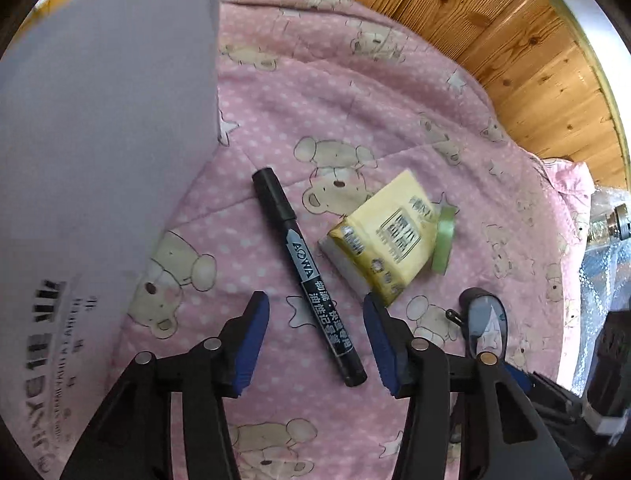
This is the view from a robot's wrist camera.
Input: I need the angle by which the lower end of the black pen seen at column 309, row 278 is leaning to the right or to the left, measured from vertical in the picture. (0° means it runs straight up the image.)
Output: 25 degrees right.
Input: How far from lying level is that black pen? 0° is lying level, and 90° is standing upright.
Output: 1 degree.
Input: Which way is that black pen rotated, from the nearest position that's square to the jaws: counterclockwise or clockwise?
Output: CCW.
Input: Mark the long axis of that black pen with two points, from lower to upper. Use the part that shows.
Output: column 361, row 384 and column 260, row 169
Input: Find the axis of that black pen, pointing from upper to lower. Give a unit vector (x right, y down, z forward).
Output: x=0.42, y=0.90, z=-0.09
